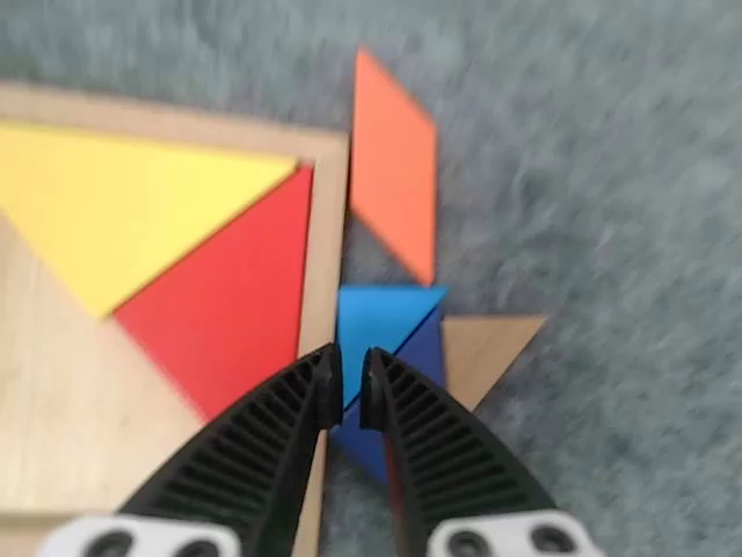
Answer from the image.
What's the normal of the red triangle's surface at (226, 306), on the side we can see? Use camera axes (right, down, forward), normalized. [0.18, -0.15, -0.97]
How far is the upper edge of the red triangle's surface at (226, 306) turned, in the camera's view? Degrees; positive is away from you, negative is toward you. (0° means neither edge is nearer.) 5
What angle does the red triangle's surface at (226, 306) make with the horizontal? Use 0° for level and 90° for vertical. 1 degree
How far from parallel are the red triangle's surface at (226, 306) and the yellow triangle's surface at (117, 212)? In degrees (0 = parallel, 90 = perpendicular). 2 degrees
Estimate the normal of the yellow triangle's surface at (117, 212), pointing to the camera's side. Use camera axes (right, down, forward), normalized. [0.14, -0.16, -0.98]
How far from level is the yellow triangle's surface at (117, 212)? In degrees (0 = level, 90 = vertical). 3 degrees
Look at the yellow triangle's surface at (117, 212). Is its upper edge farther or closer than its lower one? farther
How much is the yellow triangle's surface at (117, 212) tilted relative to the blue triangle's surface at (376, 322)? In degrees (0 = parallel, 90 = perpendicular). 6 degrees
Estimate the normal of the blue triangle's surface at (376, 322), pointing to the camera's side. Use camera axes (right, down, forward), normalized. [0.17, -0.06, -0.98]
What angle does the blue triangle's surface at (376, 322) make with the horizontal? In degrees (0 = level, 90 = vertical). 4 degrees
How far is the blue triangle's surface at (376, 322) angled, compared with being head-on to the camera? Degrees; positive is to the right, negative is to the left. 10
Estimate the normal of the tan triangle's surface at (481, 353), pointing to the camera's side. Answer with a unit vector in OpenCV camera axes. [0.19, -0.10, -0.98]
